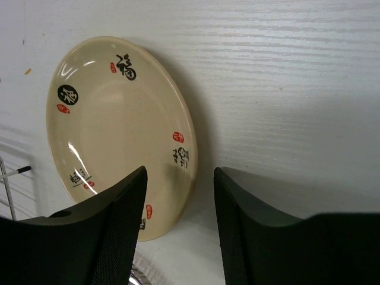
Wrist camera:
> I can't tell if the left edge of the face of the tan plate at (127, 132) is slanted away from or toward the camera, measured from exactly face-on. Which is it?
Away.
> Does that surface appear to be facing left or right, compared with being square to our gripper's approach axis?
Left.
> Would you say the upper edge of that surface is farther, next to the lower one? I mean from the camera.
No.
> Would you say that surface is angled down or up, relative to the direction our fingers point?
Up.
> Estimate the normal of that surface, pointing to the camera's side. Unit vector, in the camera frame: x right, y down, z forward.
[-0.50, 0.22, -0.84]
